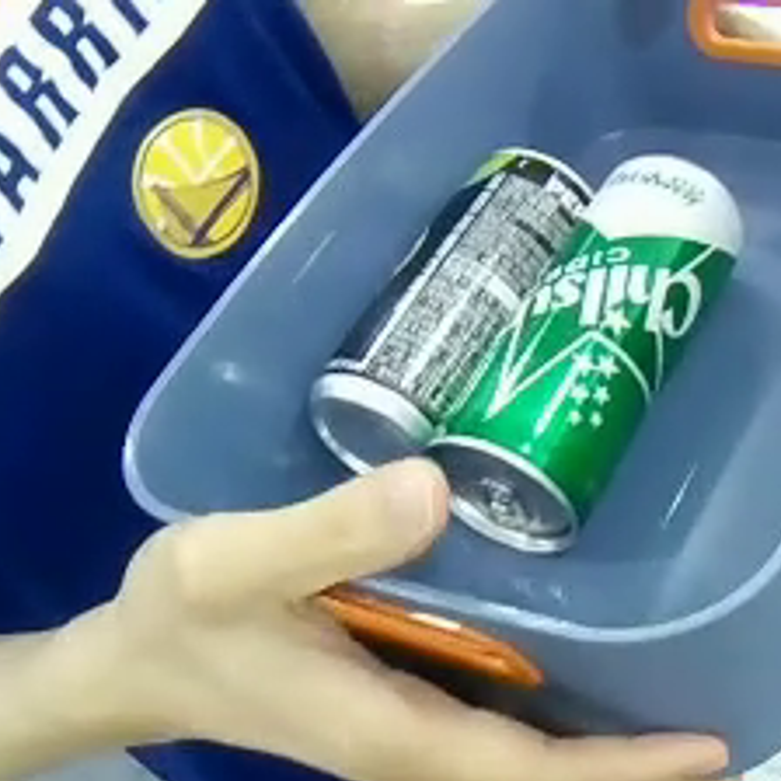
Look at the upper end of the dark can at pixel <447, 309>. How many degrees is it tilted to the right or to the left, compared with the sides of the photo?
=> 34 degrees right
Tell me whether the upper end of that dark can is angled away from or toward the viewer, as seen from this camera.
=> Away
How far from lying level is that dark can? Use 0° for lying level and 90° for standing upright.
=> 1 degree
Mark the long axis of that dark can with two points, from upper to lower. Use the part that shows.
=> <554, 158> and <345, 463>
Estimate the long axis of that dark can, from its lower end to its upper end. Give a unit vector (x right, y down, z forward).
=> [0.49, -0.77, 0.41]
